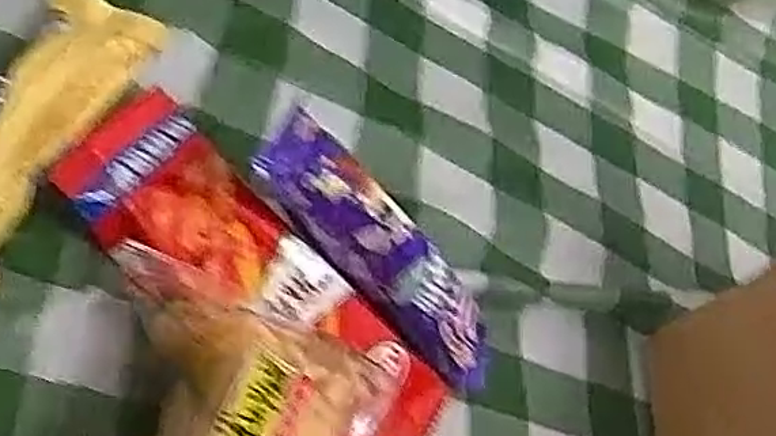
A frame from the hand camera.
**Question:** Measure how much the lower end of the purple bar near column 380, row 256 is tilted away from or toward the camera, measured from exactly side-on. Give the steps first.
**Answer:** Ends: lower column 493, row 379; upper column 264, row 135
Axis, upper to lower (right, down, forward): (0.60, 0.65, 0.47)
Result: Away by 30 degrees

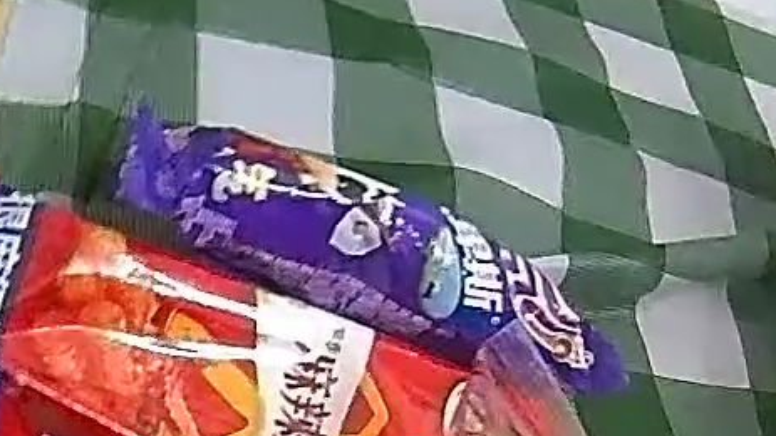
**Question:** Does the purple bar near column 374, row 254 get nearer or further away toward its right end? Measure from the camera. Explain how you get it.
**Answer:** Ends: right column 628, row 364; left column 114, row 157
Axis, left to right (right, down, forward): (0.85, 0.33, 0.40)
Result: Further away

